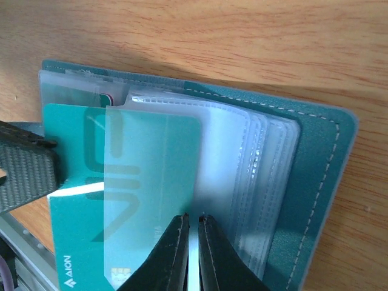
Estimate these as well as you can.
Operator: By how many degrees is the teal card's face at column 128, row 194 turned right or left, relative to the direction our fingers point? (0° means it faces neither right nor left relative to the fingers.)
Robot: 2 deg right
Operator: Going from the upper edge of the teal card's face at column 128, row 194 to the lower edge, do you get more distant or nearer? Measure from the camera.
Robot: more distant
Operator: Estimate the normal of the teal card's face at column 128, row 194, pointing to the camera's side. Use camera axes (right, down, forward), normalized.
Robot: x=0.03, y=0.24, z=-0.97
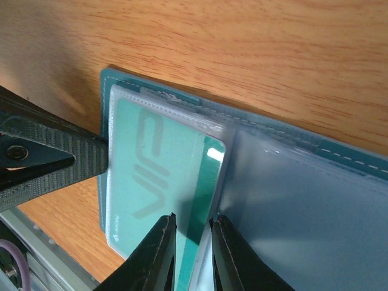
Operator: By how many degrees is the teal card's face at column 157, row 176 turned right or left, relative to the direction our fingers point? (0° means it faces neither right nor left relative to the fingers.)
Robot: 35 deg left
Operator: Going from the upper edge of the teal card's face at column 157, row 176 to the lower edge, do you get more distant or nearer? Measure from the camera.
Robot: more distant
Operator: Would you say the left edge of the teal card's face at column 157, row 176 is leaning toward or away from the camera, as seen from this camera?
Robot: away
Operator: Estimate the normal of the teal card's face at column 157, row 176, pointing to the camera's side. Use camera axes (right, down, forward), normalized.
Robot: x=-0.57, y=0.23, z=-0.79
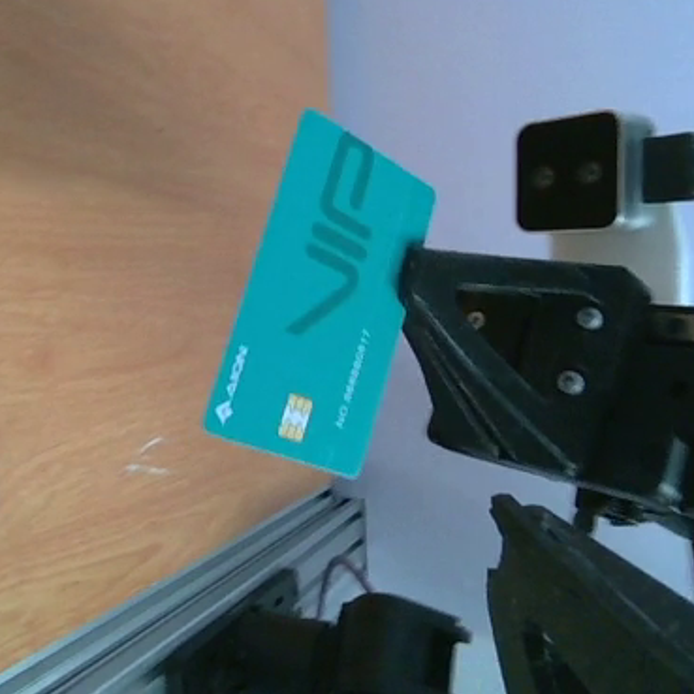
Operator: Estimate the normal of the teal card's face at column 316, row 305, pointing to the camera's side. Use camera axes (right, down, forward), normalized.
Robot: x=0.66, y=0.10, z=-0.74
